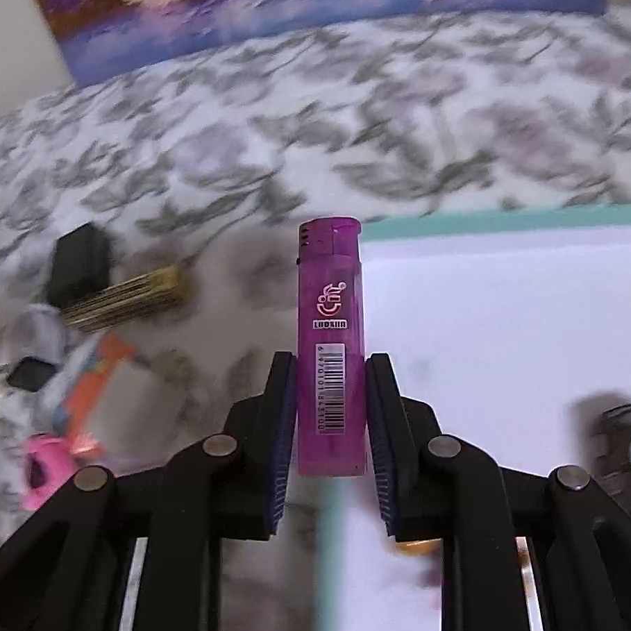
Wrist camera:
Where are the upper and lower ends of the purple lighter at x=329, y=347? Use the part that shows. x=330, y=217 and x=328, y=475
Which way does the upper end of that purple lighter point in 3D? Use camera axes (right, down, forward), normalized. (0.01, -0.97, 0.26)
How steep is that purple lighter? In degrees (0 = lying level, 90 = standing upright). 8 degrees
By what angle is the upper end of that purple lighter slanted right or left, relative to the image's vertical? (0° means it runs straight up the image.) 0 degrees
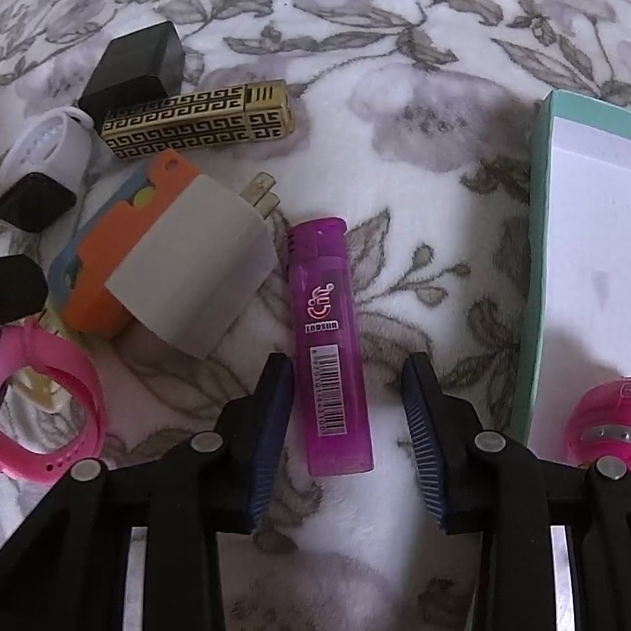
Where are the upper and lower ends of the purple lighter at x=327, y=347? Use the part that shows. x=313, y=219 and x=343, y=474
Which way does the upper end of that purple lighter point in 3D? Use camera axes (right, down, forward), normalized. (-0.10, -0.96, 0.24)
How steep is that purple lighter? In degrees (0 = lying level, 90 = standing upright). 1 degree
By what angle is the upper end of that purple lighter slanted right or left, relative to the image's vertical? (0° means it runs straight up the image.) left by 7 degrees
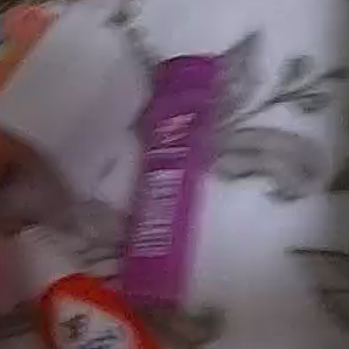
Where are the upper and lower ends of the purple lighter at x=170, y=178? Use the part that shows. x=189, y=53 and x=152, y=303
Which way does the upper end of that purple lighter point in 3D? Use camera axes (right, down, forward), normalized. (0.13, -0.91, 0.40)
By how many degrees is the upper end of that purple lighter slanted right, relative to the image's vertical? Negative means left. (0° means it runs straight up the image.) 8
